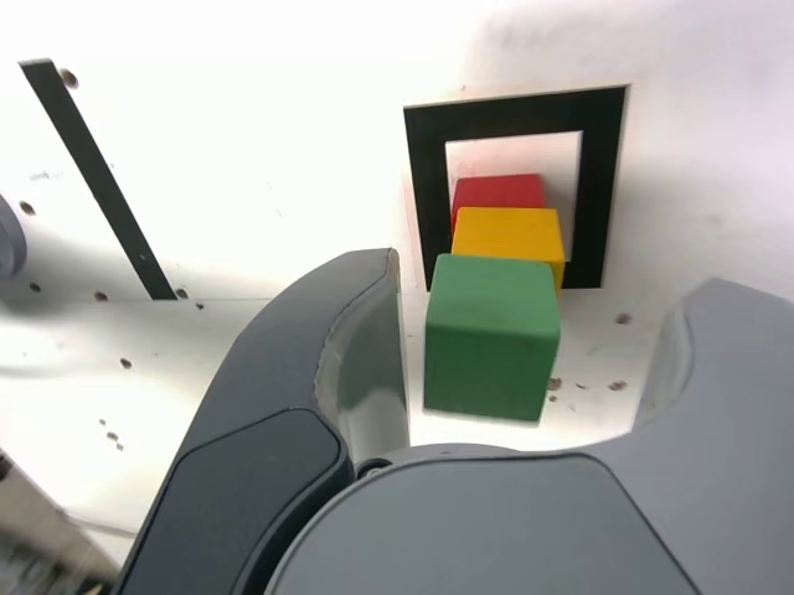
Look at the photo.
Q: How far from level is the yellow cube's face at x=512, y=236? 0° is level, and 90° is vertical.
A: 90°.
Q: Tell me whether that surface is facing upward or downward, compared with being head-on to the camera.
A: Upward.
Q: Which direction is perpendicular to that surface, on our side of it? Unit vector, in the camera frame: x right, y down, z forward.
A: (-0.12, -0.79, -0.60)
